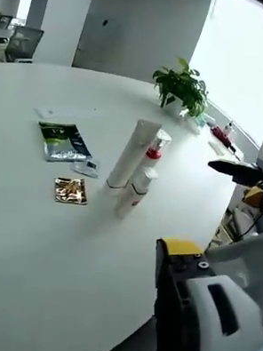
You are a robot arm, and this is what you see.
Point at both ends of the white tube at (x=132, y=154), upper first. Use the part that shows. (x=151, y=119) and (x=112, y=189)
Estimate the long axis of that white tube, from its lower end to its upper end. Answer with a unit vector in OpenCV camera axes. x=0.45, y=-0.68, z=-0.58
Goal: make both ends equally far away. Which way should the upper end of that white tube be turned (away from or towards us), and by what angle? turn it away from us by 31°
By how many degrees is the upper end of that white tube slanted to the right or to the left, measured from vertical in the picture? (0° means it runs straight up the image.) to the right by 29°
